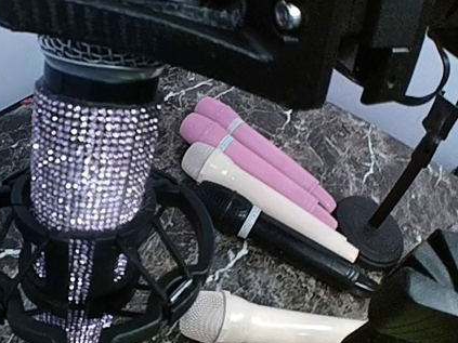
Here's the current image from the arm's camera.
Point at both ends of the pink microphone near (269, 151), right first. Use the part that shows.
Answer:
(335, 206) and (200, 99)
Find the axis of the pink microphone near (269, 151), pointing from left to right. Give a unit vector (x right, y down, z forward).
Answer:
[0.74, 0.61, -0.28]
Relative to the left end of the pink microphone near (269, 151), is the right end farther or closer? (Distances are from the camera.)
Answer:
Closer
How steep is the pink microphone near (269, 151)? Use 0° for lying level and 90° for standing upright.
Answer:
4 degrees
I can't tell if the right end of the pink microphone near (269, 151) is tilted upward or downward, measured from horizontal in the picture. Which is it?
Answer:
Down
